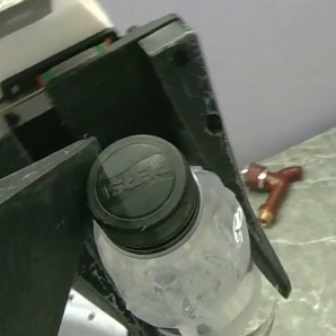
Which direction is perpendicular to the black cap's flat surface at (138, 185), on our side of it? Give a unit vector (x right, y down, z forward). [-0.21, -0.29, -0.93]
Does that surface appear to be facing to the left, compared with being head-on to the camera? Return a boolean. True
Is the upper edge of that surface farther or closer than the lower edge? Farther.
